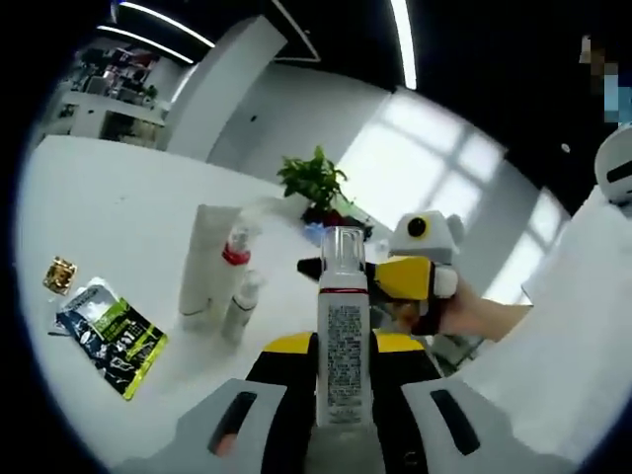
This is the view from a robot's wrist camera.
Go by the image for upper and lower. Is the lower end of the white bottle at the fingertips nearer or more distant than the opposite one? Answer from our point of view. Nearer
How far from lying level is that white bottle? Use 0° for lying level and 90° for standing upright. 36°
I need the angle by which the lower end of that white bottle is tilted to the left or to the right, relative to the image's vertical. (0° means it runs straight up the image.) 0°
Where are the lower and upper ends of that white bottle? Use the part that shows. (343, 427) and (344, 227)
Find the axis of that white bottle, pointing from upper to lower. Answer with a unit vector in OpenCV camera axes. [-0.06, 0.85, -0.52]
